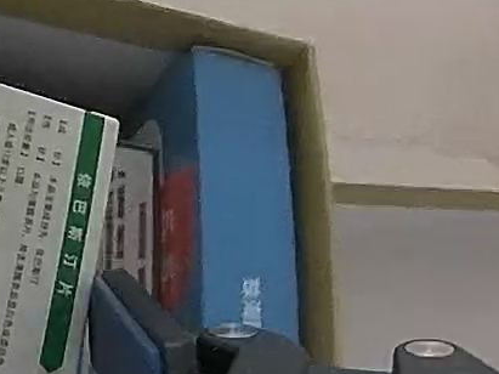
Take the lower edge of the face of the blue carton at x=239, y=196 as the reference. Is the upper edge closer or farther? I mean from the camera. farther
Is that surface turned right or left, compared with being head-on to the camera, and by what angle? 28° right
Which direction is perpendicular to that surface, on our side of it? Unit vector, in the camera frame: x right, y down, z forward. (0.45, -0.36, -0.82)
